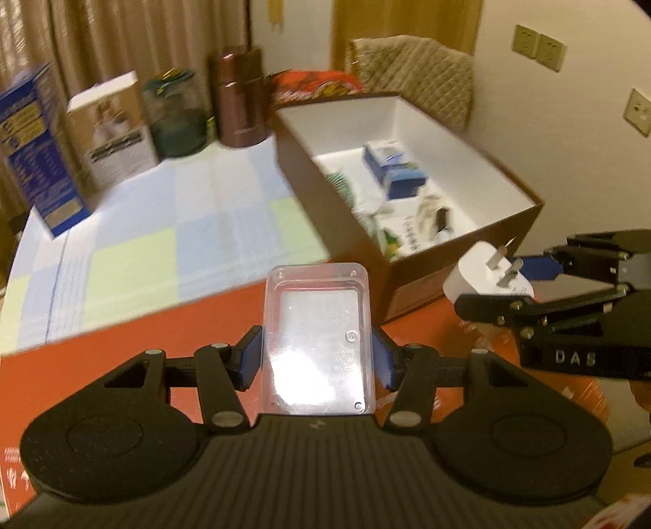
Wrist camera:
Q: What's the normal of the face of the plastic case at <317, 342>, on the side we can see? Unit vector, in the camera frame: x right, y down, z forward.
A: x=0.02, y=-0.47, z=-0.88
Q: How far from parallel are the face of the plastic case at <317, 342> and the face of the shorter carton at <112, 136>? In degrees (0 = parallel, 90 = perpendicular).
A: 82°
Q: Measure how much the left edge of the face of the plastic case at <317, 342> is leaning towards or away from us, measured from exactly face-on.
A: 0°
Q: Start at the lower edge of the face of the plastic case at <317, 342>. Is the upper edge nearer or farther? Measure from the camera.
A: farther
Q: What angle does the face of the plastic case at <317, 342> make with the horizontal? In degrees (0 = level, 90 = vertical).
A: 10°
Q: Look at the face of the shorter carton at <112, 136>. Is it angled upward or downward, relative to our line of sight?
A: down
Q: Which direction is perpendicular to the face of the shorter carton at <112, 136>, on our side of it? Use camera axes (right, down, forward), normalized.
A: x=0.57, y=0.66, z=-0.49
